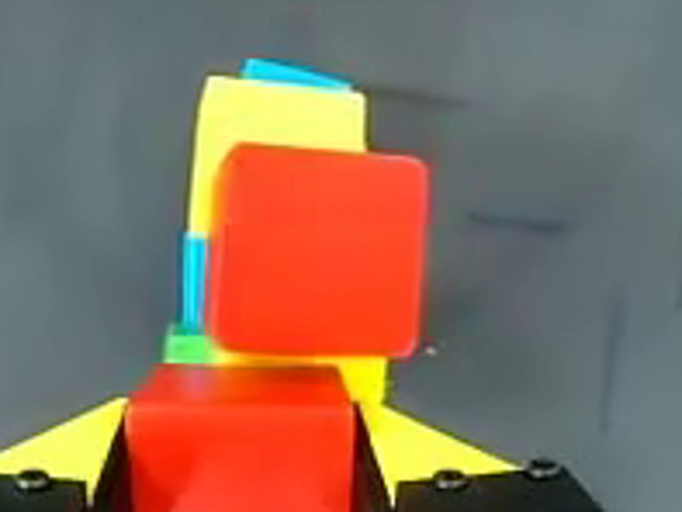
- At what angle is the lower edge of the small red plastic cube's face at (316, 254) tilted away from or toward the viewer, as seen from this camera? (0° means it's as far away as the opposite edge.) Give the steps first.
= Normal (right, down, forward): [0.22, -0.02, -0.98]
Result: toward by 1 degree
